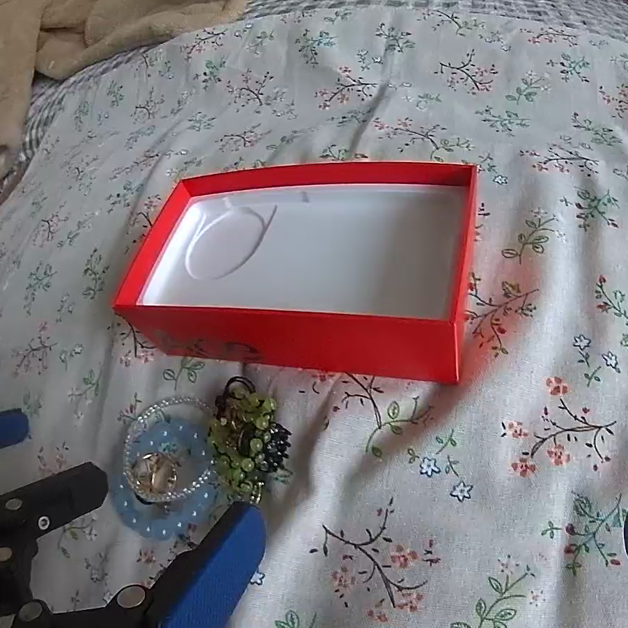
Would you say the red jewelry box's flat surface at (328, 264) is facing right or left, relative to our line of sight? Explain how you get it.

Normal (right, down, forward): [-0.36, -0.49, -0.79]
Result: left

